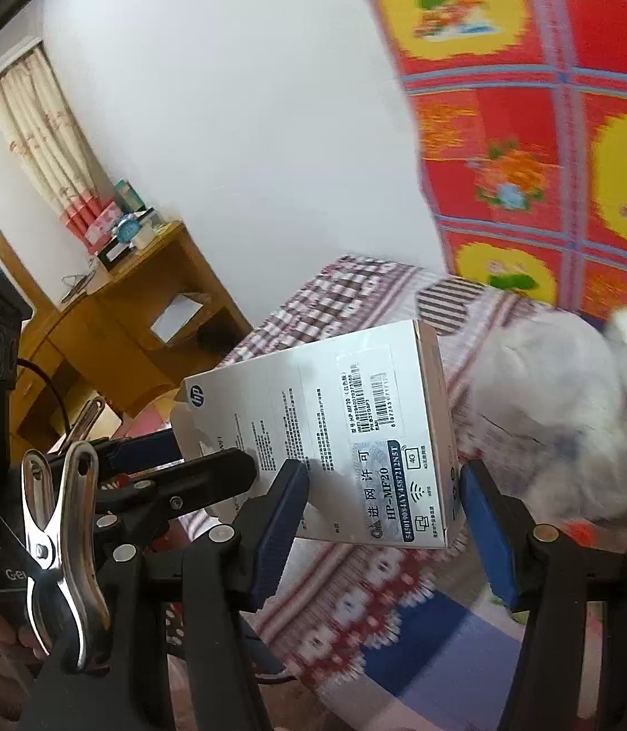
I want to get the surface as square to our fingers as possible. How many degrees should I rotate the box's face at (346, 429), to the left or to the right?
Turn it 25° right.
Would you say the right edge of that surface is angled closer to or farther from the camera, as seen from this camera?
Closer.
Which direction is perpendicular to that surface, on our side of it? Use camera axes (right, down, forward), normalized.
x=-0.58, y=-0.05, z=-0.81
